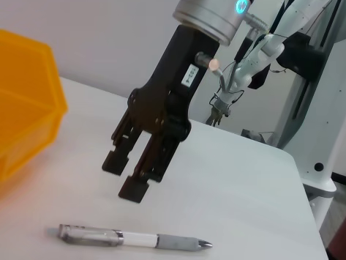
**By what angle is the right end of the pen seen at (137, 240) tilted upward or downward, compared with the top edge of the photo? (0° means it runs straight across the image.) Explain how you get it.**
Ends: right (211, 245); left (57, 234)
Result: 4 degrees down

